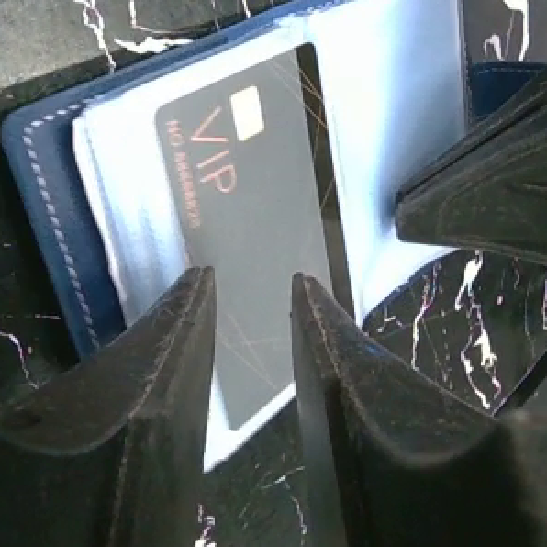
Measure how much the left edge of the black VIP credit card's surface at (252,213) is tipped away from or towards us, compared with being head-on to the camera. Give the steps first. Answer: Normal (right, down, forward): (0.72, 0.23, -0.65)
Result: Towards by 46 degrees.
